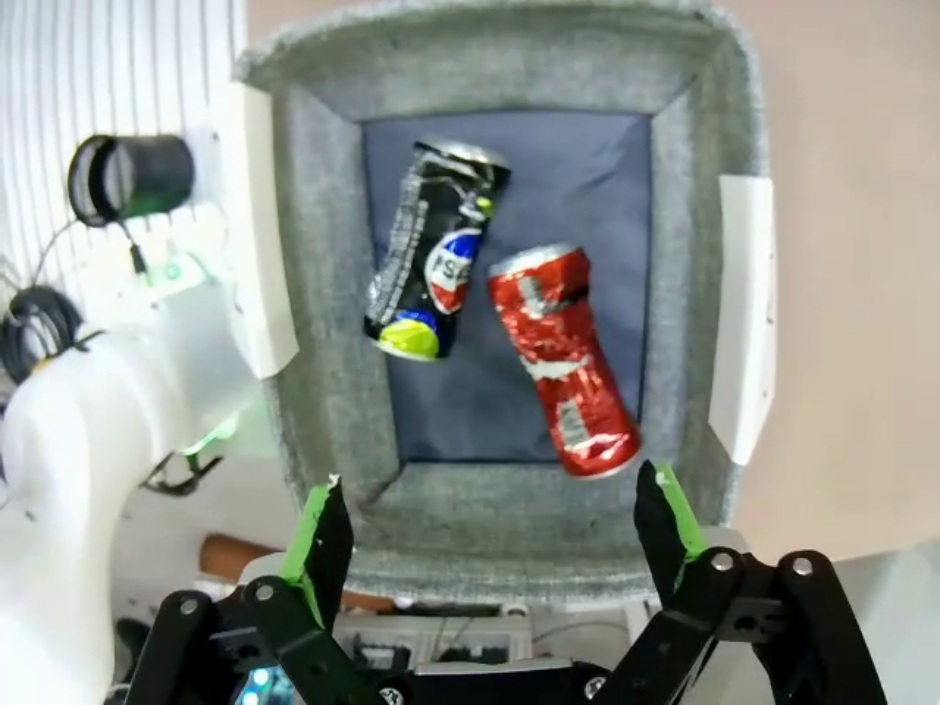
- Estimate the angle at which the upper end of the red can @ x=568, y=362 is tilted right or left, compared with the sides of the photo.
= 21 deg left.
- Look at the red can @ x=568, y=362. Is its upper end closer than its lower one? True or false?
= True.
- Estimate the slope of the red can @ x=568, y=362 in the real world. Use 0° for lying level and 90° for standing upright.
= 2 deg.
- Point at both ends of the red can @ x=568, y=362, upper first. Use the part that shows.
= x=524, y=250 and x=609, y=475
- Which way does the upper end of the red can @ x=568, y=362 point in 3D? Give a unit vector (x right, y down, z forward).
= [-0.39, -0.89, -0.25]
